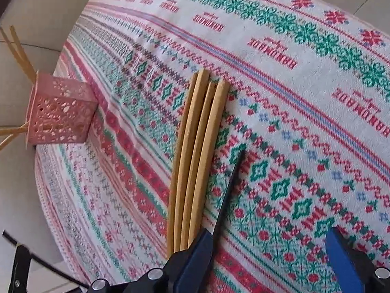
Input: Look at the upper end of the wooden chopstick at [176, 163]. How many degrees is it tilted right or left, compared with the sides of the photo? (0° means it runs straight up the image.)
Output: 8° right.
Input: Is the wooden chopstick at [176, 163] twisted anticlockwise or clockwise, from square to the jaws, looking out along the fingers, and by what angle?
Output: 11° clockwise.
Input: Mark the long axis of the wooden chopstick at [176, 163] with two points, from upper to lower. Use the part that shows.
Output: [195, 72] and [169, 256]
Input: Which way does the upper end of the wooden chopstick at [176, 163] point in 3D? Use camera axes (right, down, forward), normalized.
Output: (0.16, -0.99, -0.05)
